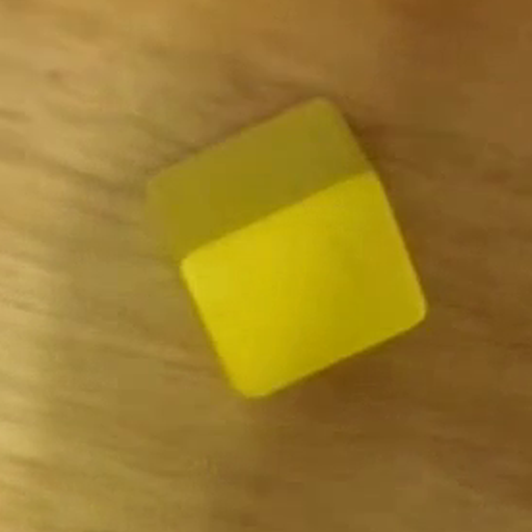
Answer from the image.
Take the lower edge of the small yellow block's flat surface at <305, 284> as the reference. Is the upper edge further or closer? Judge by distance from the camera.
closer
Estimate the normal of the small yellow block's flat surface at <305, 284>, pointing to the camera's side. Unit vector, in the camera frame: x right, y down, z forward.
x=0.09, y=0.16, z=-0.98
